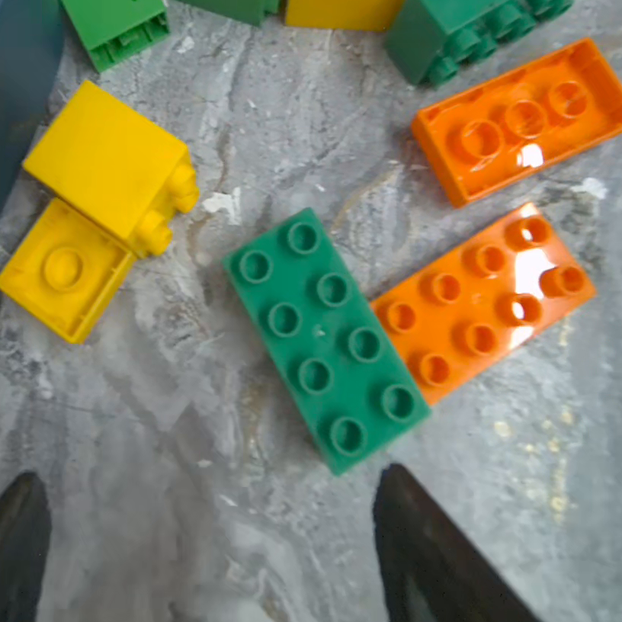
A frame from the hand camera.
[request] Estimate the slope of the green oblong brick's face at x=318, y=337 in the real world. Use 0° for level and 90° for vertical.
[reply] 1°
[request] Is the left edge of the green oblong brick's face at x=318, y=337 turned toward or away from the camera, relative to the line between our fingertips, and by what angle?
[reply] 4° away from the camera
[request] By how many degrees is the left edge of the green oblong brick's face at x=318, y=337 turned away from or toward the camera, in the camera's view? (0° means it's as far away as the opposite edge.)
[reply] 8° toward the camera
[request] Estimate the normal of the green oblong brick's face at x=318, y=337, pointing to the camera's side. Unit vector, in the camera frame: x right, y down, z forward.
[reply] (0.13, -0.10, -0.99)
